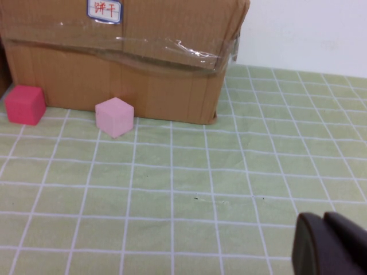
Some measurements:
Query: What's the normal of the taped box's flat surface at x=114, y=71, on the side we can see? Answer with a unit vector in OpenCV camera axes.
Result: x=0.02, y=0.73, z=-0.68
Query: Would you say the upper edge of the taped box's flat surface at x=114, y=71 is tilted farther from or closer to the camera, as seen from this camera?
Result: Closer.
